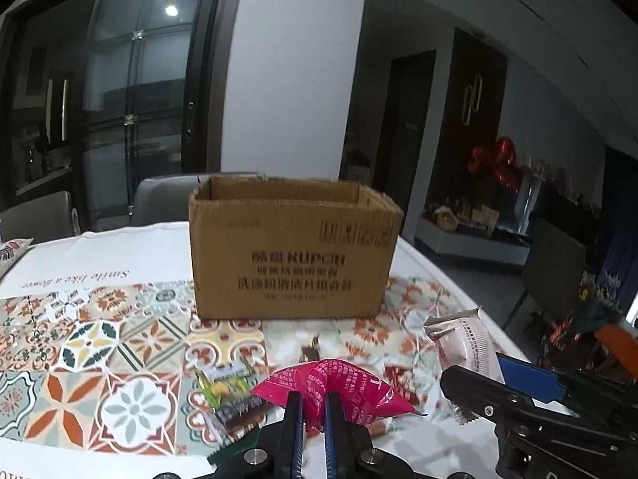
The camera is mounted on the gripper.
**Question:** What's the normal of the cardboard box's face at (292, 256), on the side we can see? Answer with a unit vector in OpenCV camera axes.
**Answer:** x=0.18, y=0.40, z=-0.90

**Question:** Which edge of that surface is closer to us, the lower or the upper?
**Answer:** The upper edge.

